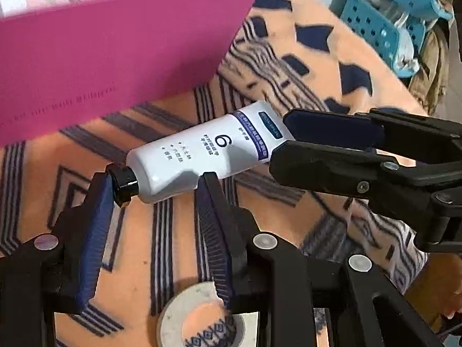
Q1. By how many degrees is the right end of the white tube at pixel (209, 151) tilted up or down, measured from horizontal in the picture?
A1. Up by 23 deg

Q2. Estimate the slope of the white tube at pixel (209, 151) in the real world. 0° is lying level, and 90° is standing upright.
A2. 3 deg

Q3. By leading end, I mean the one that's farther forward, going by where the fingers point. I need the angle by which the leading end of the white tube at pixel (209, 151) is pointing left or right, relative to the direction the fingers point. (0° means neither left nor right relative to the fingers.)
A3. Right by 58 deg

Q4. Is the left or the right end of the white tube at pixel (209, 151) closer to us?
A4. Left

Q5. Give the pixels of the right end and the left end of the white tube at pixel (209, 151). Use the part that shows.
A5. (285, 117) and (132, 182)

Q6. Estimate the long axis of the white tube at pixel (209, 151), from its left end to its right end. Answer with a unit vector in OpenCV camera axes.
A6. x=0.72, y=-0.36, z=0.60

